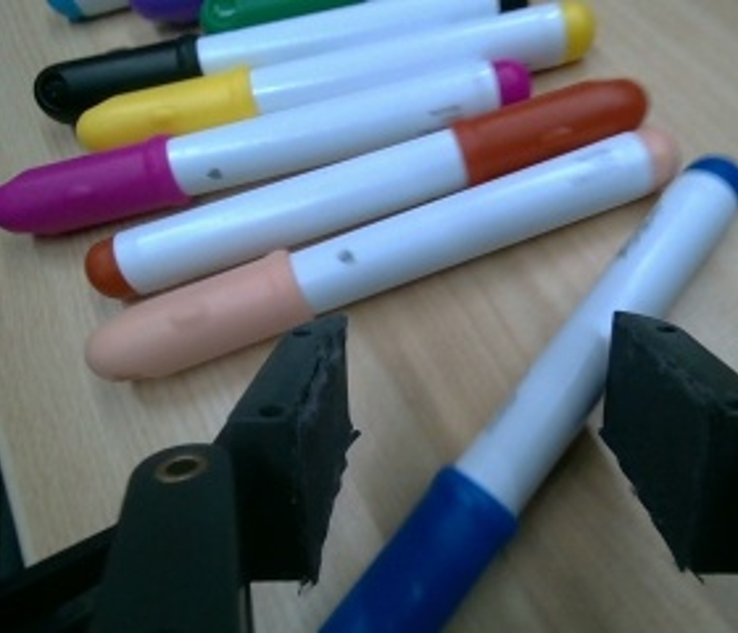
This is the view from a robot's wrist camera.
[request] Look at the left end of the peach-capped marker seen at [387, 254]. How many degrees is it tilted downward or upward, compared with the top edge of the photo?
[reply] downward by 20°
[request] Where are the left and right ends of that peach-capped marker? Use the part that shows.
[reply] [89, 365] and [674, 148]
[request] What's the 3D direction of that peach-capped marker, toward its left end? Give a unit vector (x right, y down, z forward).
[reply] x=-0.93, y=0.36, z=0.01
